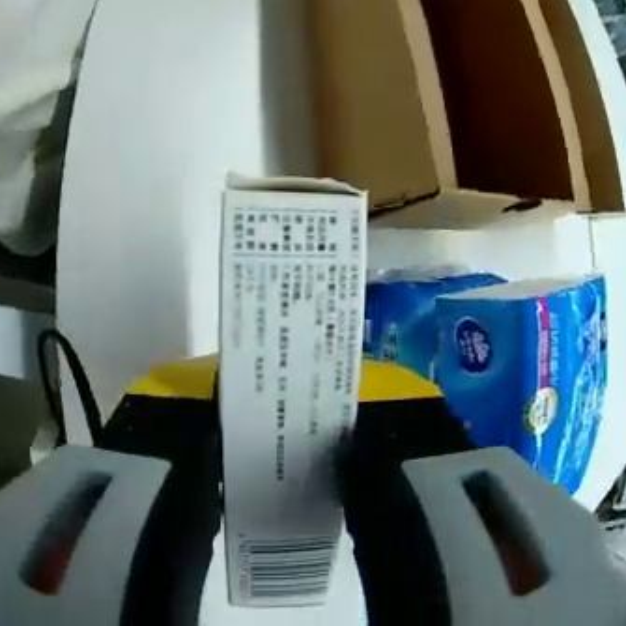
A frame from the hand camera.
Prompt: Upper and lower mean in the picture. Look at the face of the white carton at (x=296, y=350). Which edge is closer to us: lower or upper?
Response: upper

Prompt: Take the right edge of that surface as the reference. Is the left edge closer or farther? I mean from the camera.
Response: closer

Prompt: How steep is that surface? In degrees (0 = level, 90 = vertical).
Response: 21°

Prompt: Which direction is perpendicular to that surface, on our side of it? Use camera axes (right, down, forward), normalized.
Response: (0.17, 0.23, -0.96)

